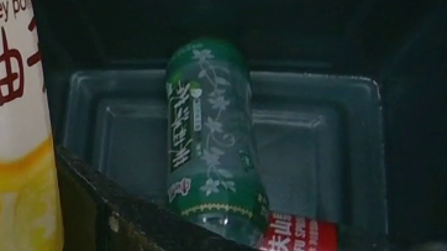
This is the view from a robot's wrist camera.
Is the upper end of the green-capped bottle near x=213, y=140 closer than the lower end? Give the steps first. Ends: upper x=201, y=39; lower x=224, y=245
Axis, lower to upper (right, down, forward): [-0.08, -0.76, 0.65]
Result: No.
